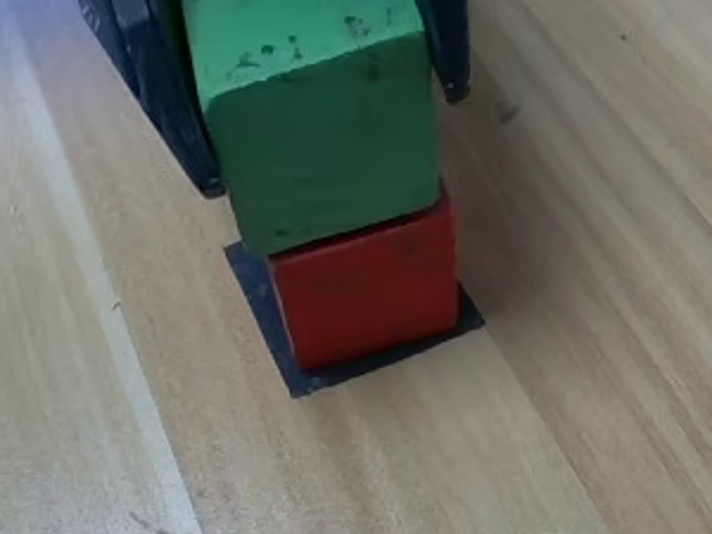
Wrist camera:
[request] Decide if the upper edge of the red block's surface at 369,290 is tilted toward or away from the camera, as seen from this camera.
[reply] Toward the camera
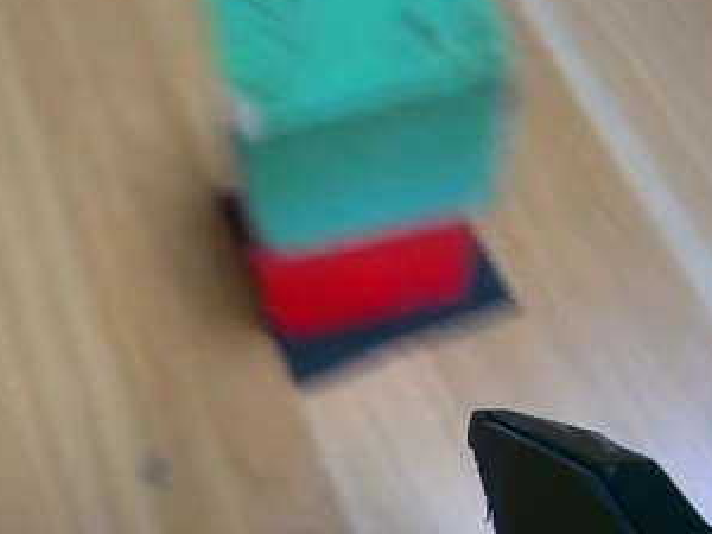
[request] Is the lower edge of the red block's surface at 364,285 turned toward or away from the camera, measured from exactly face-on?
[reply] Away from the camera
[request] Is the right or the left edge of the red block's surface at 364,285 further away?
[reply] The right edge
